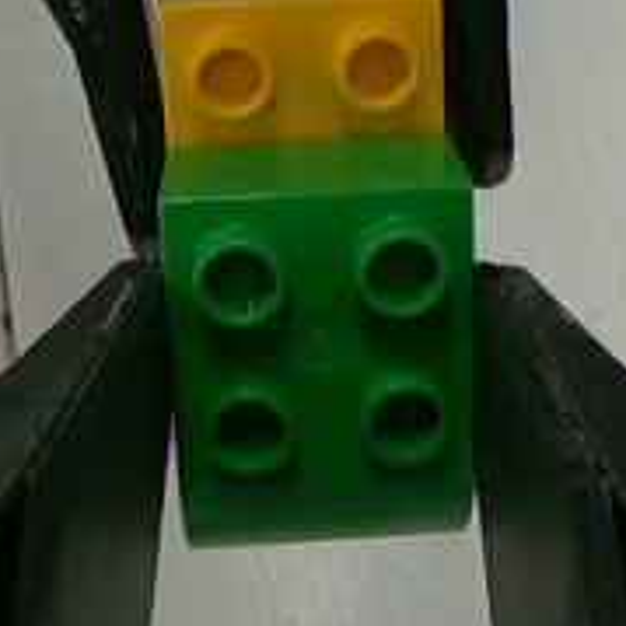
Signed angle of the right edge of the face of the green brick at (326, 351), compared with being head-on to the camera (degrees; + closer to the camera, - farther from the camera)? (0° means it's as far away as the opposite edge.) -1
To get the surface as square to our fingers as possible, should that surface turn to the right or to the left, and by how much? turn it to the left by 2 degrees
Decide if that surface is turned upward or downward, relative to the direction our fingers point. upward
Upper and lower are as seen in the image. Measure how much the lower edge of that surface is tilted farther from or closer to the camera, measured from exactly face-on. farther from the camera by 24 degrees
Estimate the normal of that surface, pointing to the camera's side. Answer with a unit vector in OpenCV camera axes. [0.00, 0.38, -0.93]
